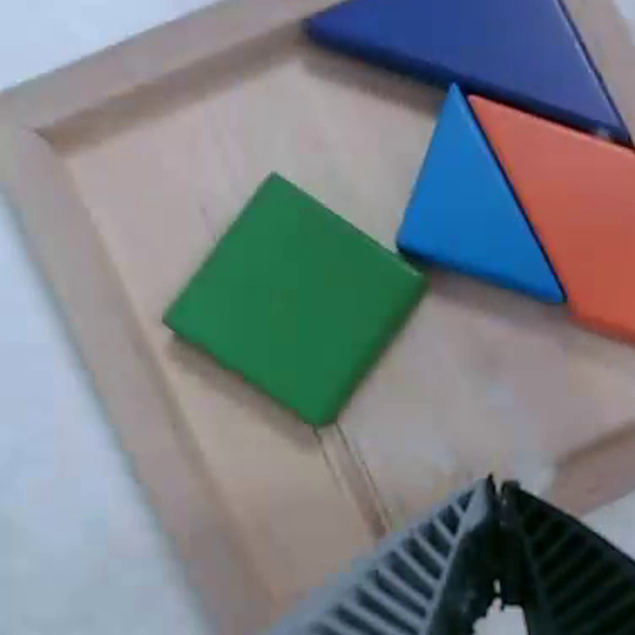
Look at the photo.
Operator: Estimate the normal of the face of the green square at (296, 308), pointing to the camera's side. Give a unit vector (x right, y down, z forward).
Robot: x=-0.21, y=-0.05, z=-0.98
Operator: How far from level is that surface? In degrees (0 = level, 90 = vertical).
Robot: 1 degree
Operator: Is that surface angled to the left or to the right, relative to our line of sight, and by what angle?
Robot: 14 degrees to the left
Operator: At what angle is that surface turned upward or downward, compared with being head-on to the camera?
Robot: 4 degrees upward
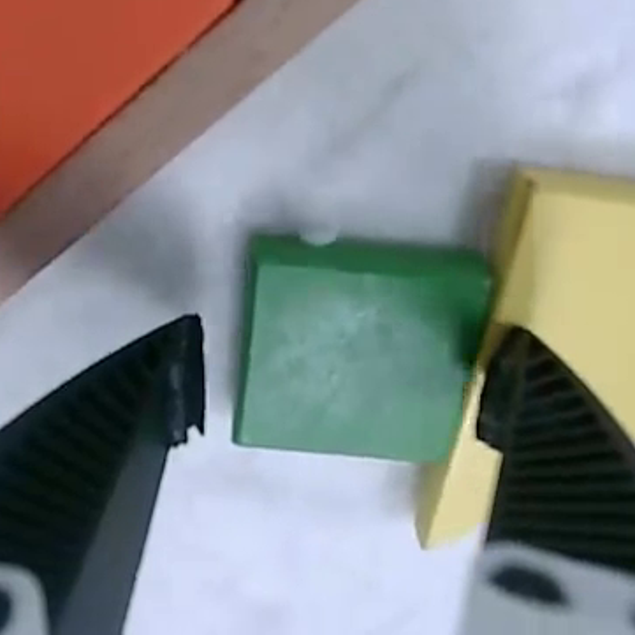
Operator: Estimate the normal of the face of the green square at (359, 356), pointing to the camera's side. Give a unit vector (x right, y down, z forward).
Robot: x=0.11, y=0.57, z=-0.81
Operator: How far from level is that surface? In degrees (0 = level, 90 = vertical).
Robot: 3 degrees
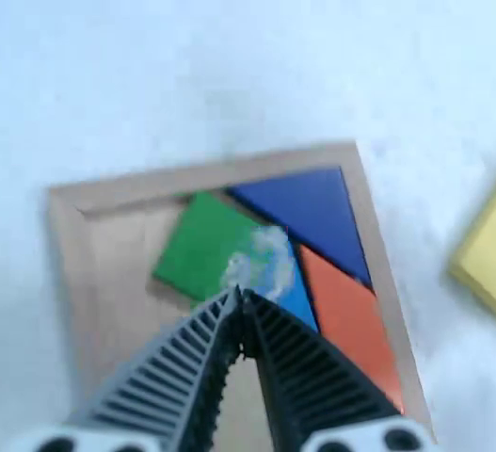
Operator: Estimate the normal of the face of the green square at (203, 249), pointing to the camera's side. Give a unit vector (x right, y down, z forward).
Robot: x=0.14, y=-0.10, z=-0.98
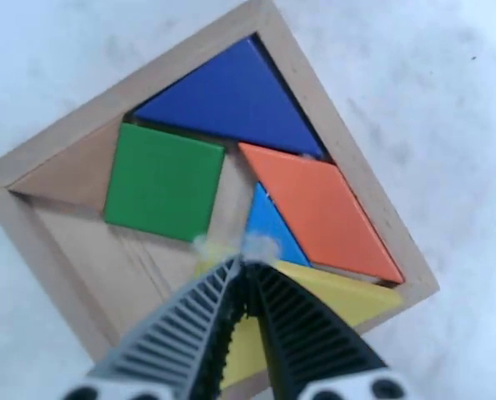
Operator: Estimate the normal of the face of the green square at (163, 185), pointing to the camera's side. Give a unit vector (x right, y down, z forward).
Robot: x=-0.07, y=0.20, z=-0.98
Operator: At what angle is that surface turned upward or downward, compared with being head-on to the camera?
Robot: 10 degrees downward
